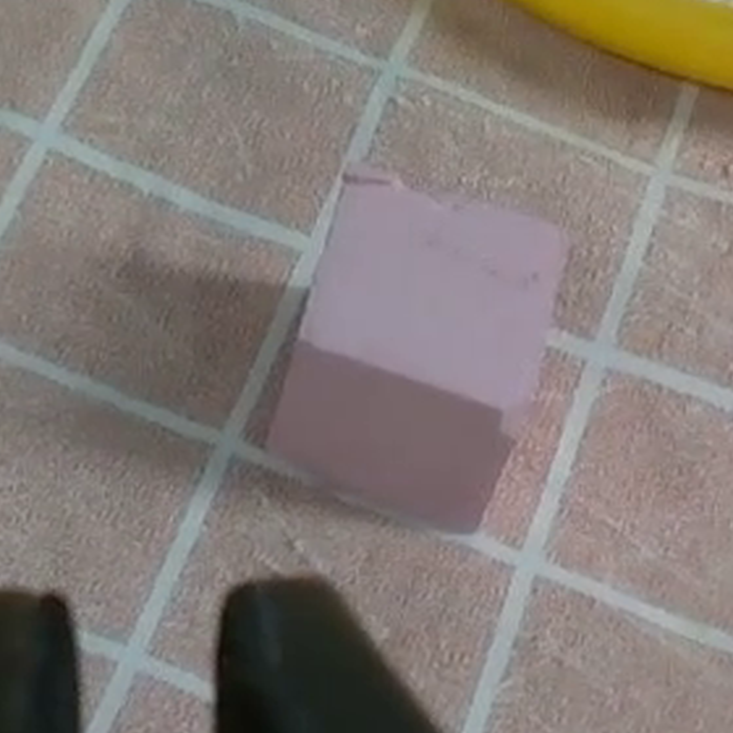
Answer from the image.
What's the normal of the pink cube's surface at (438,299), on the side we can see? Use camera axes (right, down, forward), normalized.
[0.17, -0.54, -0.82]
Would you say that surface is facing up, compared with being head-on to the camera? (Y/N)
Y
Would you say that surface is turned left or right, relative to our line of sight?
right
